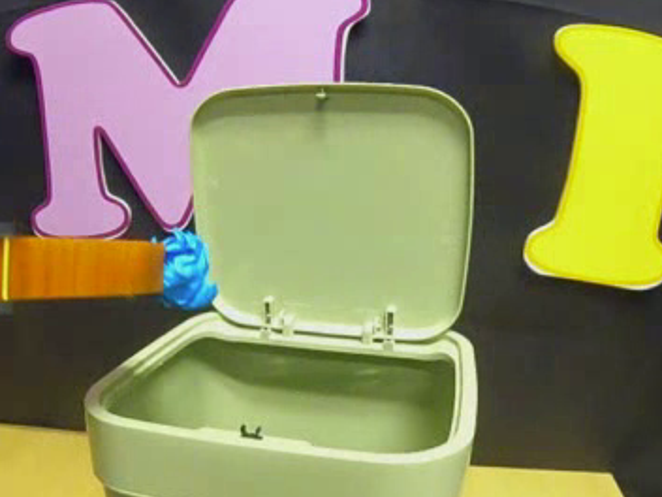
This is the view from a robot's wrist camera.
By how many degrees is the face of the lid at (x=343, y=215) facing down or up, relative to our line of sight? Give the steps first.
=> Normal (right, down, forward): x=-0.21, y=0.25, z=-0.95
Result: Down by 11 degrees.
